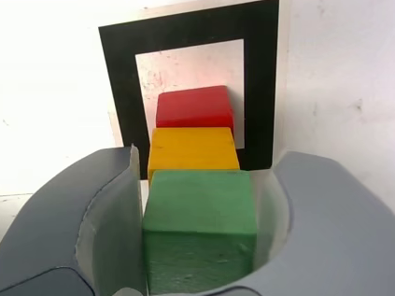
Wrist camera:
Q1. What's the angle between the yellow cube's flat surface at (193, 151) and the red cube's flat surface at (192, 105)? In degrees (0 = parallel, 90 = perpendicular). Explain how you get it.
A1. Normal (right, down, forward): (-0.02, -0.85, -0.52)
Other normal: (-0.07, -0.84, -0.54)
Result: 3 degrees

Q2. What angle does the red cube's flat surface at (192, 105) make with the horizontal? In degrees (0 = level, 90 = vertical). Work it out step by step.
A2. Normal (right, down, forward): (-0.07, -0.84, -0.54)
Up: (0.04, 0.50, -0.87)
Result: 87 degrees

